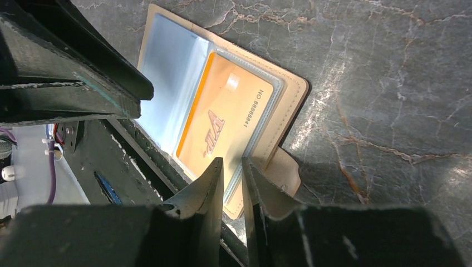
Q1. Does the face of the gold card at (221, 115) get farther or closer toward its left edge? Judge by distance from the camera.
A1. farther

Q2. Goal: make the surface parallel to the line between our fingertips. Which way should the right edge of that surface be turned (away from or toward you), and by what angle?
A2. turn it 37° away from me

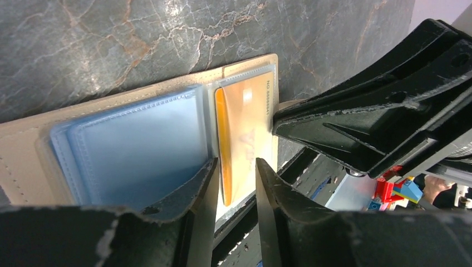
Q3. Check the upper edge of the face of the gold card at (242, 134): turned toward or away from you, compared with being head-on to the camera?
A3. toward me

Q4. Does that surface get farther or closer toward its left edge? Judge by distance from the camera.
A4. closer

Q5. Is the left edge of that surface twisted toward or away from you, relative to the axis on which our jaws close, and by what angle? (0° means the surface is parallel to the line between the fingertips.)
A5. 47° toward me

